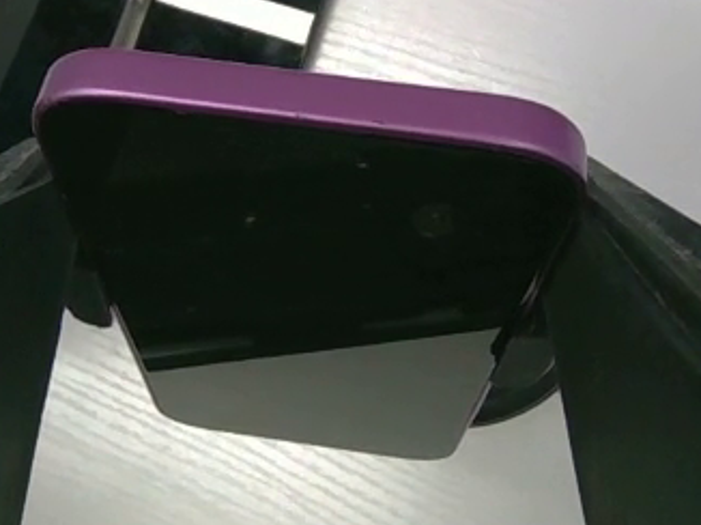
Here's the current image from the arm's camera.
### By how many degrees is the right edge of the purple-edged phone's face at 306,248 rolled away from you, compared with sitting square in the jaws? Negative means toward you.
-5

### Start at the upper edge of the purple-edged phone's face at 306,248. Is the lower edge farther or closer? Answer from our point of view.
Farther

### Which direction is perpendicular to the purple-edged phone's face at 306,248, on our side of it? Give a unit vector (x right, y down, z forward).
[-0.07, 0.87, -0.48]

